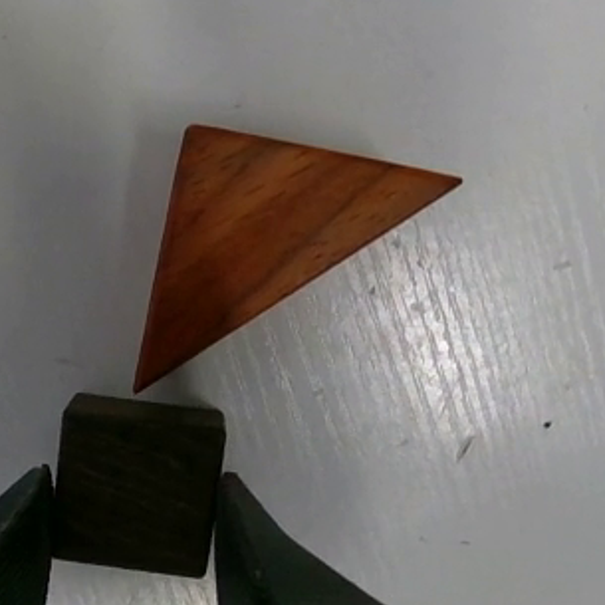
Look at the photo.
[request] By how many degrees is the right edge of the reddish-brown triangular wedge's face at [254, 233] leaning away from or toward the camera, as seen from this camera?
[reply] 4 degrees away.
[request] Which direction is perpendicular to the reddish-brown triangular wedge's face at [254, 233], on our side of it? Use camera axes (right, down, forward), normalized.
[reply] [0.13, 0.12, -0.98]
